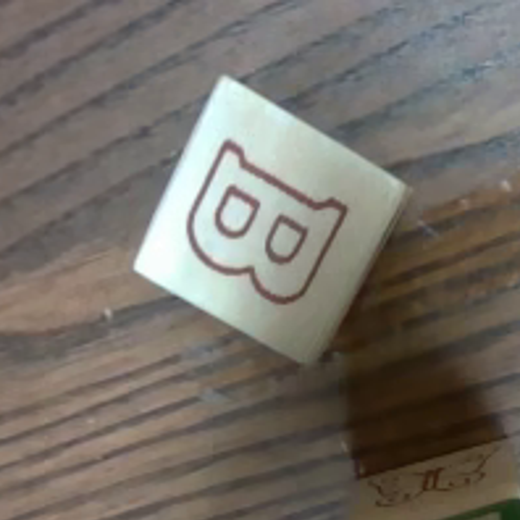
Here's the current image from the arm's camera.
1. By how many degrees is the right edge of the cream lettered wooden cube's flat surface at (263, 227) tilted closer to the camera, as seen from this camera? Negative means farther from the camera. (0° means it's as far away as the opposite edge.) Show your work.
Normal (right, down, forward): (-0.19, 0.07, -0.98)
Result: 11
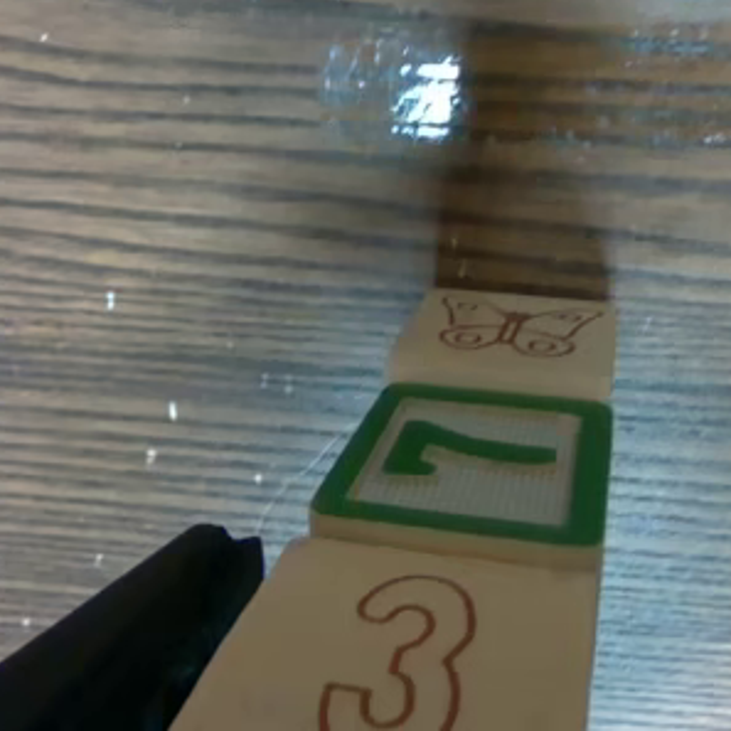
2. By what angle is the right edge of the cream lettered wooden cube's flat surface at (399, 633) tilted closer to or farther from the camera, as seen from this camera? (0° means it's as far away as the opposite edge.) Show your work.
Normal (right, down, forward): (-0.04, -0.85, -0.53)
Result: 2° closer
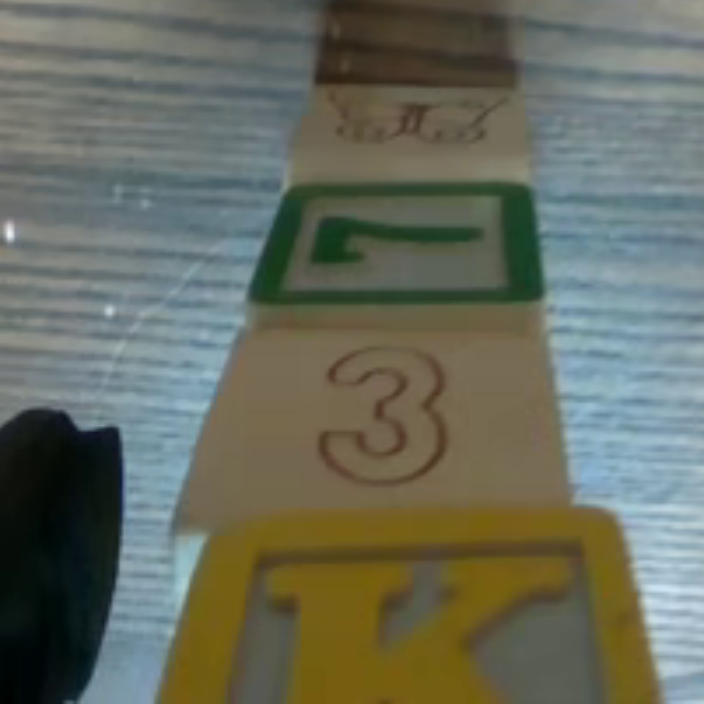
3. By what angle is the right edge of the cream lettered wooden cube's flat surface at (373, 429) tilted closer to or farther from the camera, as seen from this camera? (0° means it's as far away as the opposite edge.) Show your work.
Normal (right, down, forward): (-0.03, -0.83, -0.55)
Result: 2° closer
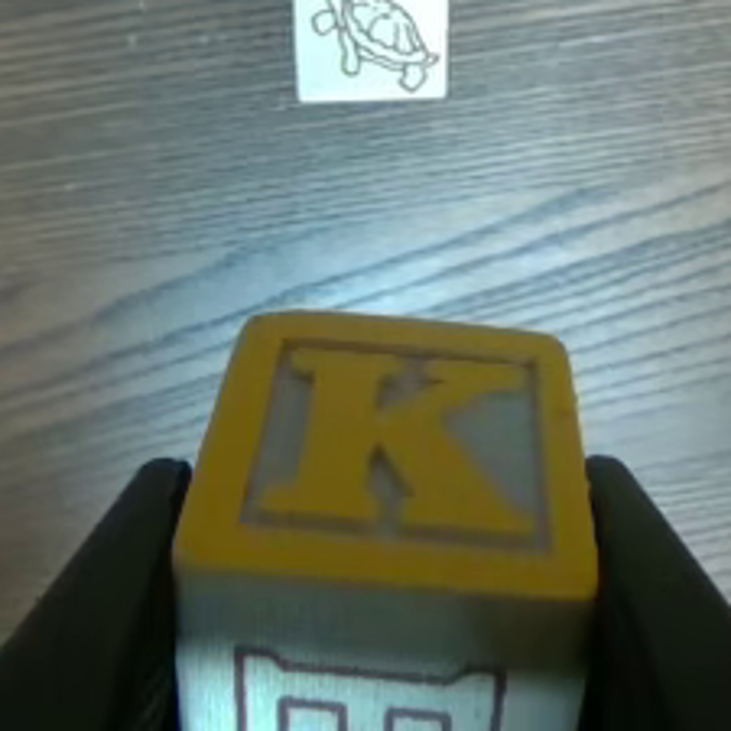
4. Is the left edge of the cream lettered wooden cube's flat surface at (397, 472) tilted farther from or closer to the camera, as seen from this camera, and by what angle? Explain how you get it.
Normal (right, down, forward): (0.02, -0.71, -0.70)
Result: 3° closer
